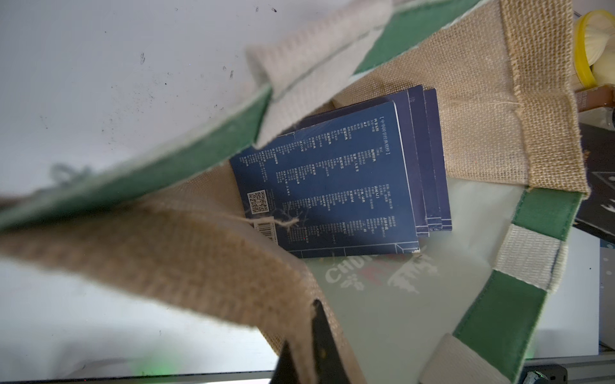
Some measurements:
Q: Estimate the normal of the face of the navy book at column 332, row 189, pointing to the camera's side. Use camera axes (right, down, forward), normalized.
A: [-0.33, 0.17, -0.93]
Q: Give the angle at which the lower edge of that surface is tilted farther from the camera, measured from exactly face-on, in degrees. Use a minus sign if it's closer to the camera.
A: 9
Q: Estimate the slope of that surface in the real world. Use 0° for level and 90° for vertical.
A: 38°
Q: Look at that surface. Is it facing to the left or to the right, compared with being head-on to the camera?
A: To the left
